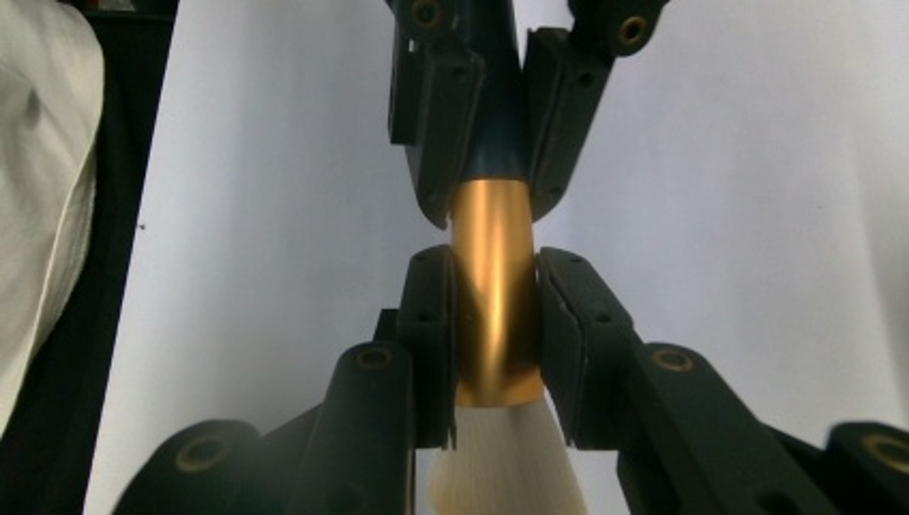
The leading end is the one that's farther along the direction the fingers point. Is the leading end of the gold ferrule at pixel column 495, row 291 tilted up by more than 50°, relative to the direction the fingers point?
Yes.
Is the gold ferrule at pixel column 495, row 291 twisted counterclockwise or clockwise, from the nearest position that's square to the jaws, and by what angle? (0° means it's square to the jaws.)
4° counterclockwise.
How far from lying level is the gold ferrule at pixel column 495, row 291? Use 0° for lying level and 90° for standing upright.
5°.
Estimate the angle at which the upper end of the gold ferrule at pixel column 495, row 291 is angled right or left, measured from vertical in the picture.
3° left.
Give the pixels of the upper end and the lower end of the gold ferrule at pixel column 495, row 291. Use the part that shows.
column 488, row 179 and column 502, row 406
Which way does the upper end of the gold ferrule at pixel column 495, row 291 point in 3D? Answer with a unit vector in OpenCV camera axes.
[-0.05, -0.99, 0.10]
